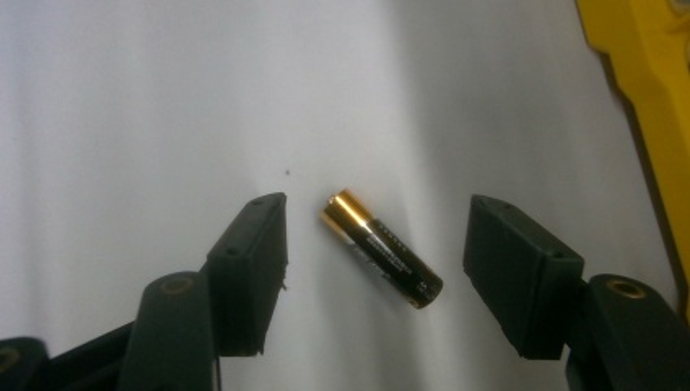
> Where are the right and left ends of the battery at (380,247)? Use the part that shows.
(434,297) and (329,199)
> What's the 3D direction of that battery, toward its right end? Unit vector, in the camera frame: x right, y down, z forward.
[0.73, 0.68, -0.08]
